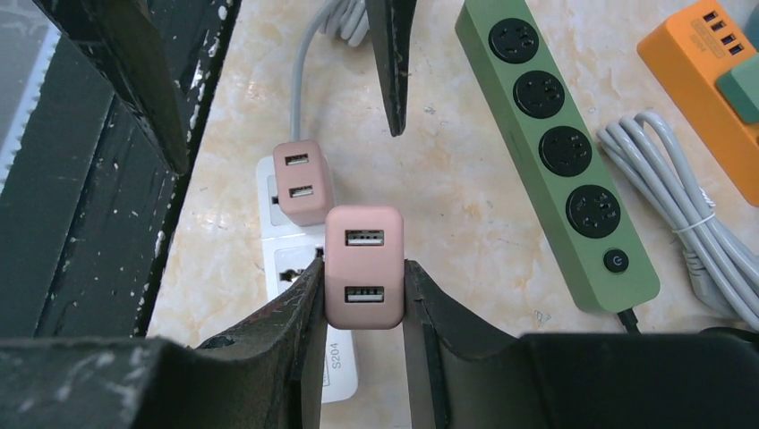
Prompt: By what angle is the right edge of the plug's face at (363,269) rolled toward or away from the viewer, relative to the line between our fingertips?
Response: away by 1 degree

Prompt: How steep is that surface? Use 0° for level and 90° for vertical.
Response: 3 degrees

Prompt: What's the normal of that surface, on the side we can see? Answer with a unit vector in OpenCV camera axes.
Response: x=0.02, y=-0.16, z=-0.99

